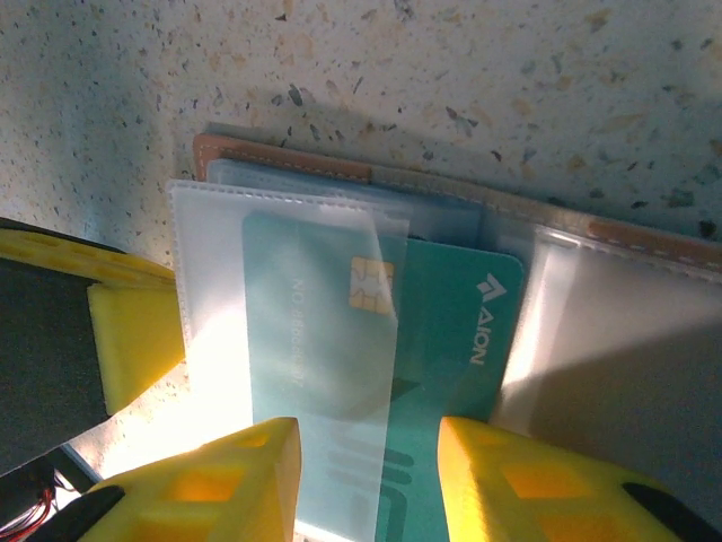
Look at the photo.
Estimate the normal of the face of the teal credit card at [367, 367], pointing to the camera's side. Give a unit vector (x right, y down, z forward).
(-0.49, 0.30, -0.82)

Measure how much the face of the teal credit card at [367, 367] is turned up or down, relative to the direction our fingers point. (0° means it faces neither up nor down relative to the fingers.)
Up by 6°.

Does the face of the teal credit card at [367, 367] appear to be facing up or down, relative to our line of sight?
Down.

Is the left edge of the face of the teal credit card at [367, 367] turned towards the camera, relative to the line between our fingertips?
No.

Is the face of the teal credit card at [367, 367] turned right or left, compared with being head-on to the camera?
Left.

